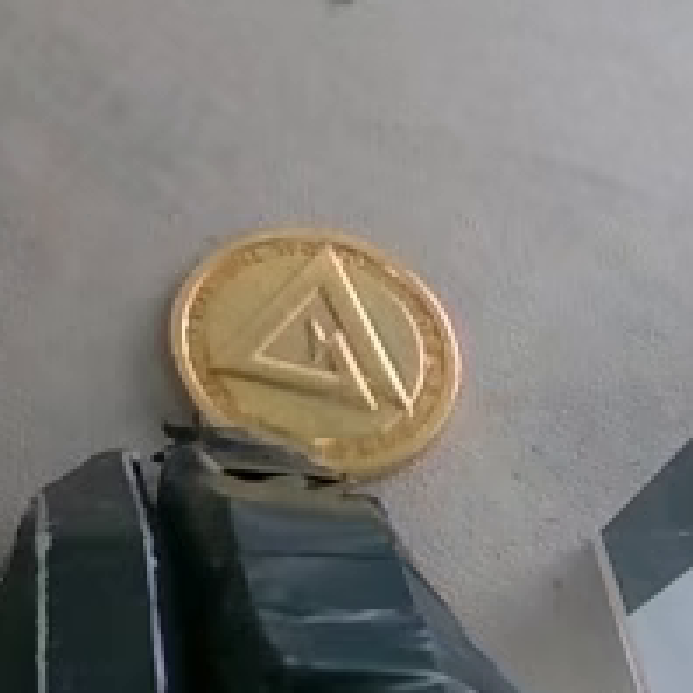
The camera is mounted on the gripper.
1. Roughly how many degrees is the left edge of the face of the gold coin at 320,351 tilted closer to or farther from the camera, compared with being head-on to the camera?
16° closer to the camera.
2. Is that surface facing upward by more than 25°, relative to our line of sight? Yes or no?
Yes.
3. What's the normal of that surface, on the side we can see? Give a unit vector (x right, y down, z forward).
(0.24, -0.56, -0.79)
